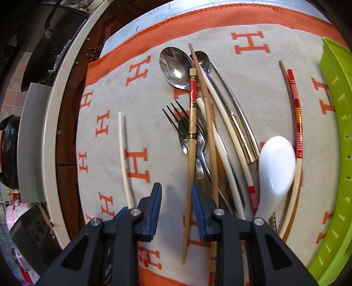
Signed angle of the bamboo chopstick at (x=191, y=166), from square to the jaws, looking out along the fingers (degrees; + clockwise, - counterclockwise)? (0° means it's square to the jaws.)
2
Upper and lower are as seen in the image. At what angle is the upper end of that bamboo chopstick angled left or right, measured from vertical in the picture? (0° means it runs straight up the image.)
3° right.
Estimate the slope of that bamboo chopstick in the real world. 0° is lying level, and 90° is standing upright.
5°.
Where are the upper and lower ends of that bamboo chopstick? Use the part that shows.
(x=193, y=68) and (x=183, y=264)
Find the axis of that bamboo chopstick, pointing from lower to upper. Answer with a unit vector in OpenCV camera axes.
x=0.03, y=-1.00, z=-0.01
